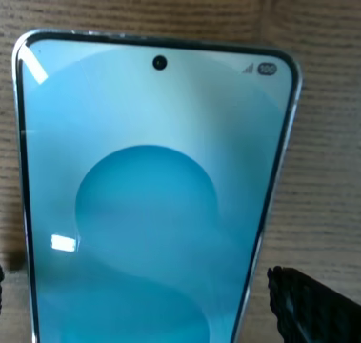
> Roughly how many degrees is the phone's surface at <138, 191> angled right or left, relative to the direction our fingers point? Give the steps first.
Normal (right, down, forward): x=0.15, y=0.37, z=-0.92
Fingers: x=-0.11, y=-0.44, z=0.89
Result: 2 degrees right
